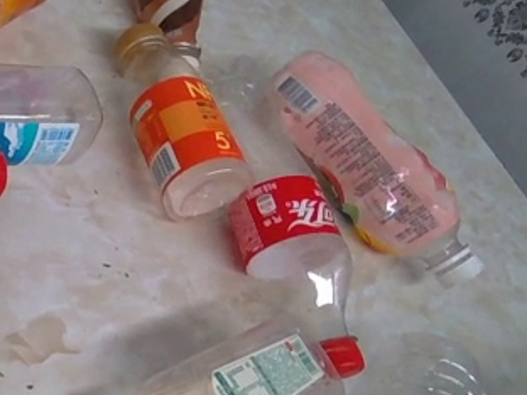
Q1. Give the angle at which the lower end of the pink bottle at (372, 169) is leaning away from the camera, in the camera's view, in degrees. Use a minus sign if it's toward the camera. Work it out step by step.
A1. Ends: lower (463, 282); upper (287, 65)
Axis, upper to lower (right, down, forward): (0.58, 0.81, -0.07)
Result: -1

